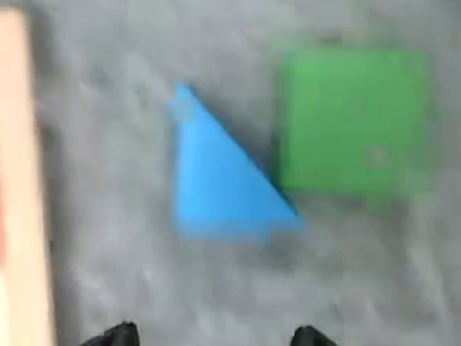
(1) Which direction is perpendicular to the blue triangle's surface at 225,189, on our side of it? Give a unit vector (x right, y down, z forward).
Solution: x=0.12, y=0.15, z=-0.98
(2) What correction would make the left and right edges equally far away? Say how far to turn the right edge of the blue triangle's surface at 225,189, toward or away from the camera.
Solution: Turn it toward the camera by 7°
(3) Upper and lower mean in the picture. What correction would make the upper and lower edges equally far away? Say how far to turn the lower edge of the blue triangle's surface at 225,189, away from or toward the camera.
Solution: Turn it toward the camera by 10°
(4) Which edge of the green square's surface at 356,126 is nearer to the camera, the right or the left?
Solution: Left
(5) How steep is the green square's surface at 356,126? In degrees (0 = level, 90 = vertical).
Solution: 2°
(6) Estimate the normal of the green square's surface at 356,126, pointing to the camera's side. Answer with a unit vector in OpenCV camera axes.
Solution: x=0.14, y=0.05, z=-0.99
